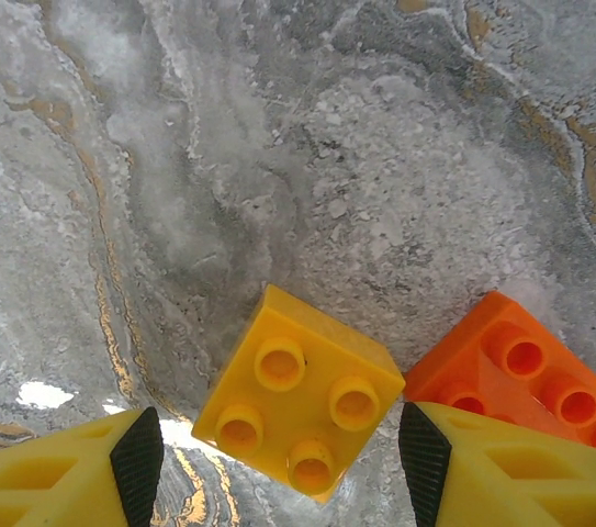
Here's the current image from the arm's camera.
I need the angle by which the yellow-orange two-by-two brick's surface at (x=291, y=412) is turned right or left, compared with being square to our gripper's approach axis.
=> 1 degree left
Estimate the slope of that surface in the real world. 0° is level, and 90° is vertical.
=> 2 degrees
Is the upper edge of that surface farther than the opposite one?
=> Nope
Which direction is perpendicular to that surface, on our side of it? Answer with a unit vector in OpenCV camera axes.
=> [0.04, 0.17, -0.99]
